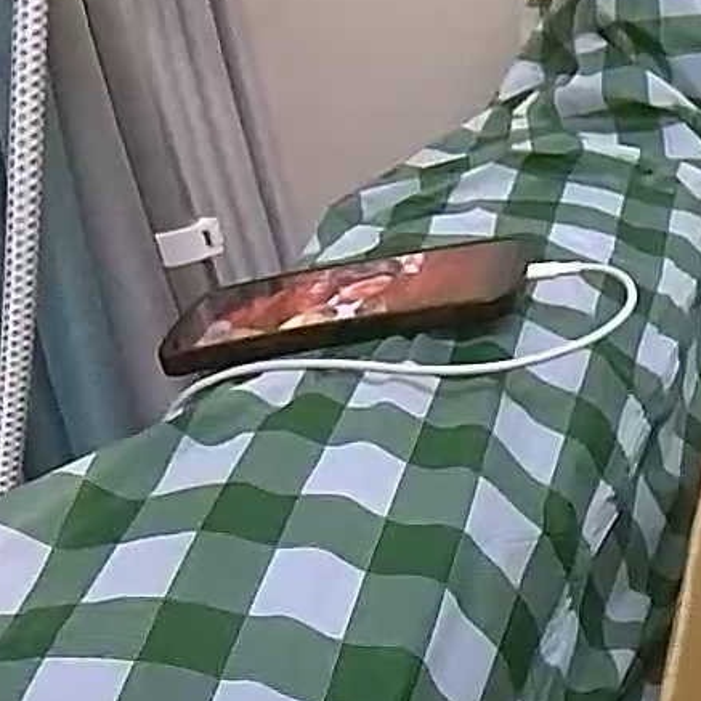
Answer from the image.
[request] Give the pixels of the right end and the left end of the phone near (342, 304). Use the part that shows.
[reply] (530, 272) and (156, 345)
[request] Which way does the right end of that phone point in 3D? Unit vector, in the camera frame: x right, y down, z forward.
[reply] x=0.96, y=-0.16, z=-0.22
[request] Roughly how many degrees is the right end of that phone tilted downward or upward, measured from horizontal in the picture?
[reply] 11° up
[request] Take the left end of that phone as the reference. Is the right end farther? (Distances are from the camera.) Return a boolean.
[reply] false
